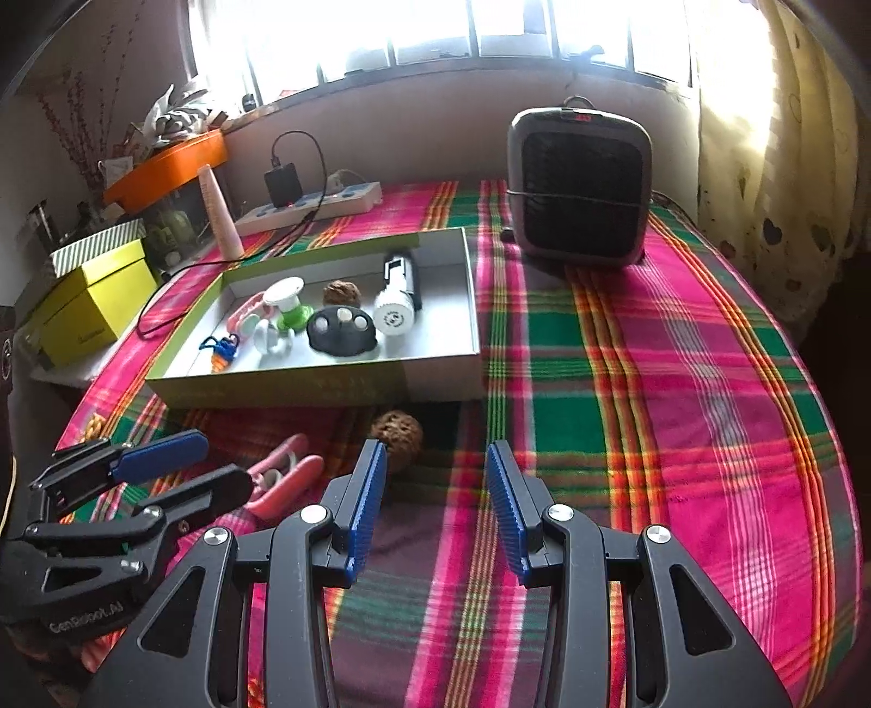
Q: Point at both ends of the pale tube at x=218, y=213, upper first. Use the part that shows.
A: x=203, y=165 and x=235, y=261
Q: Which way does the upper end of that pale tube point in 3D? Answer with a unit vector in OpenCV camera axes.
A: [-0.10, -0.75, -0.65]
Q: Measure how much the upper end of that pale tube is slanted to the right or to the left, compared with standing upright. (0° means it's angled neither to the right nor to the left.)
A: Right by 3°
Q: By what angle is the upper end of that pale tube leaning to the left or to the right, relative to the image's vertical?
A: Left by 18°
